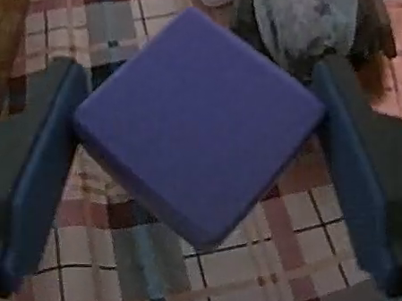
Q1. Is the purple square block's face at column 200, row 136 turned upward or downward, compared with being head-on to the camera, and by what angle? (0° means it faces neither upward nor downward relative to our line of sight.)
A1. 20° upward

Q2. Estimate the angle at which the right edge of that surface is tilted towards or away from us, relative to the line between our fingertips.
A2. 1° towards us

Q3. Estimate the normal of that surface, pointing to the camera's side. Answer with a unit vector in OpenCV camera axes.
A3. (0.00, -0.31, -0.95)

